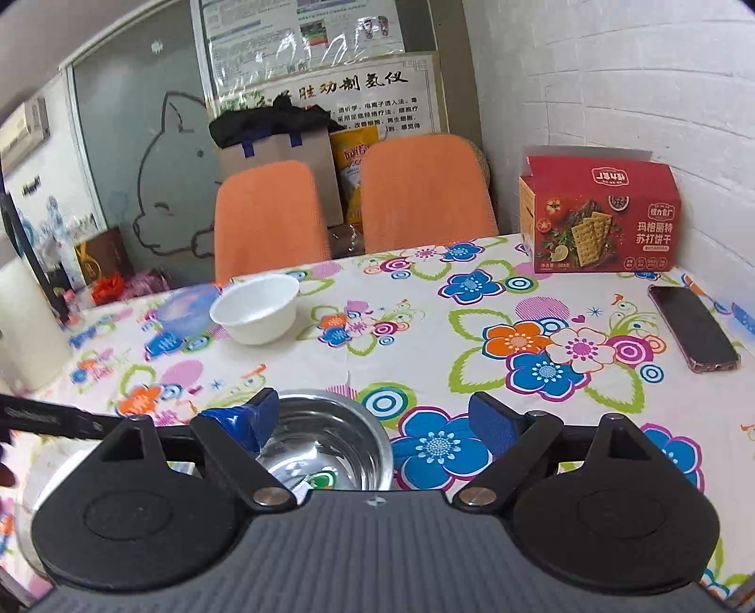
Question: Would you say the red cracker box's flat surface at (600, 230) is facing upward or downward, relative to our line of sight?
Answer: downward

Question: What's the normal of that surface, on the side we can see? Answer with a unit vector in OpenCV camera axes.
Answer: (-0.22, 0.52, -0.83)

